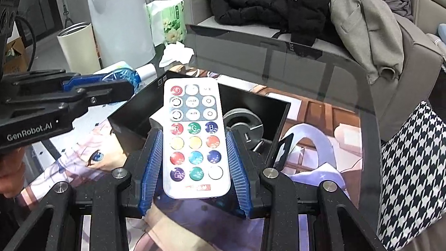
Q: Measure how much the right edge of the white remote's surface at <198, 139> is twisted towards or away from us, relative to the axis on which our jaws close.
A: 1 deg towards.
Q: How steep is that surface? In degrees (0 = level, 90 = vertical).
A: 21 deg.
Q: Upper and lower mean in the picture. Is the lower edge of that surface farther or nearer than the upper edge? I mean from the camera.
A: Nearer.
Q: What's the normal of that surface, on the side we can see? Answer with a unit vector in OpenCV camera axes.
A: x=0.11, y=-0.41, z=-0.91
